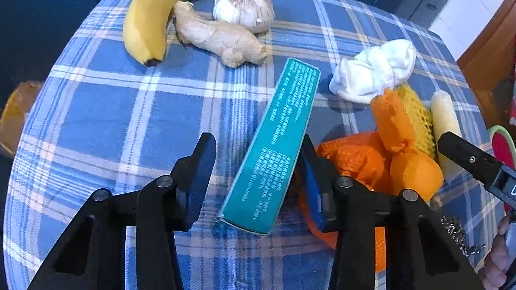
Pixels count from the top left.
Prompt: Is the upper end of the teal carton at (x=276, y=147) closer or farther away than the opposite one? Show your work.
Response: Ends: upper (x=304, y=62); lower (x=243, y=230)
Axis, lower to upper (right, down, forward): [0.34, -0.85, 0.40]
Result: farther away

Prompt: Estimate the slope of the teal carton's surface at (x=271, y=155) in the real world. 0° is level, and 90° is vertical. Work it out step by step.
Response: Normal (right, down, forward): [0.18, -0.36, -0.92]
Up: [0.20, -0.34, -0.92]
Result: 2°

